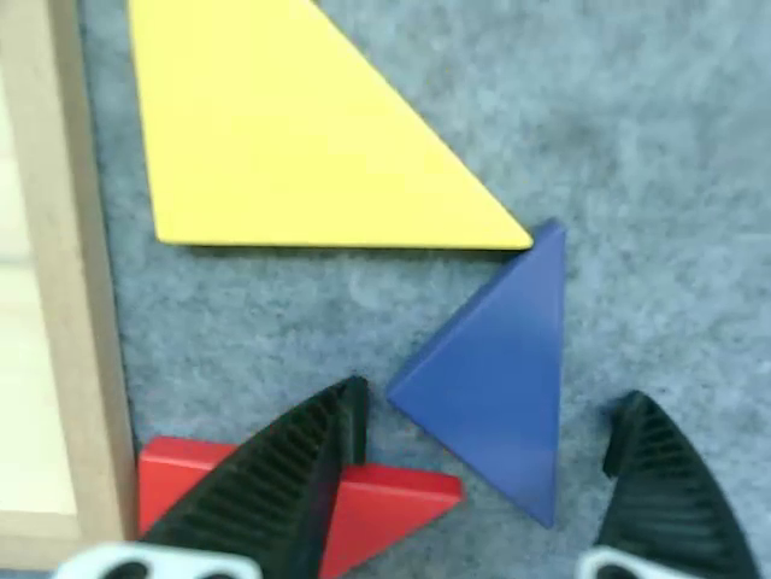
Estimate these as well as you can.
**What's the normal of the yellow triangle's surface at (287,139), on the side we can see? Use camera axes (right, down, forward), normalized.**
x=-0.05, y=0.28, z=-0.96

